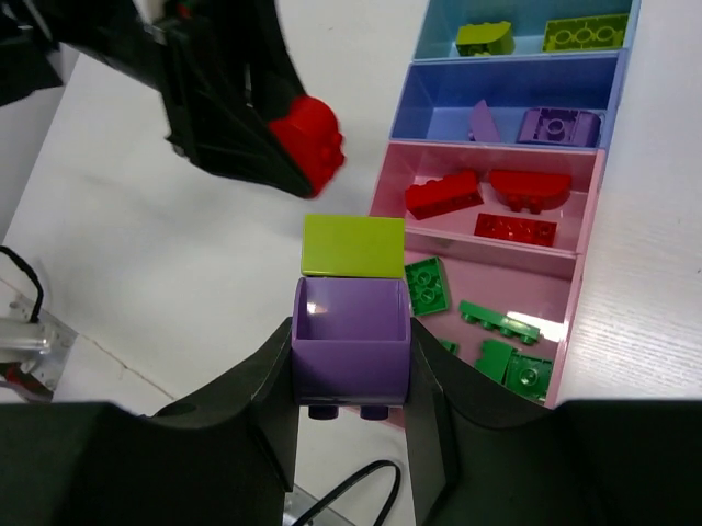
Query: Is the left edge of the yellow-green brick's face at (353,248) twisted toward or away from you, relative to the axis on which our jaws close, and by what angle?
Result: toward by 3°
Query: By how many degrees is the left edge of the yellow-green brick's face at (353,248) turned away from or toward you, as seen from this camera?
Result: toward by 3°
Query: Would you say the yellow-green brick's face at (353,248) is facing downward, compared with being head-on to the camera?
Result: no
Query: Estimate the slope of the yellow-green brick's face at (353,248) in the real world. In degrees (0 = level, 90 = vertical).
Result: 30°
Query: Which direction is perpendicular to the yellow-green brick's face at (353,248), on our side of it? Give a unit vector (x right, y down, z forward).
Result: [0.04, -0.22, -0.97]
